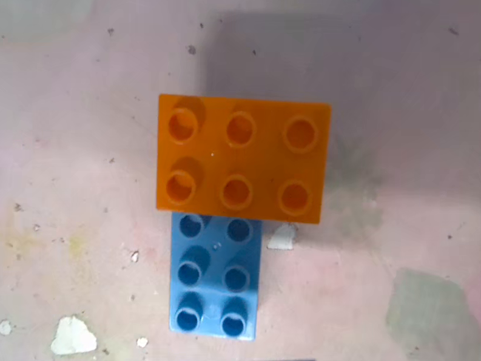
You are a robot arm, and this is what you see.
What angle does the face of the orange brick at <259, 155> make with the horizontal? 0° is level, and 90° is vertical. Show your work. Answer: Normal (right, down, forward): [-0.06, 0.17, -0.98]
Up: [-0.07, 0.20, -0.98]
Result: 2°
